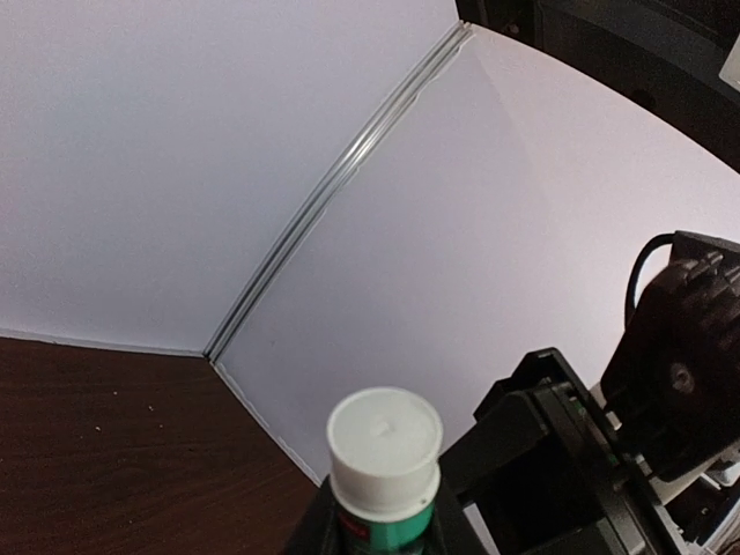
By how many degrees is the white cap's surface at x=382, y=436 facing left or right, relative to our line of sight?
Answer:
2° left
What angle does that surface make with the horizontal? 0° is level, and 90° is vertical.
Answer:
53°
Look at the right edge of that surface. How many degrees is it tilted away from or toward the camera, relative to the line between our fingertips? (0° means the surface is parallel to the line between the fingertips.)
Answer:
2° toward
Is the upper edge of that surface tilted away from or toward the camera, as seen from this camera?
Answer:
Away
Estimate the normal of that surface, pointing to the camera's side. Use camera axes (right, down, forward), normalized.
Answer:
x=-0.06, y=-0.76, z=-0.64
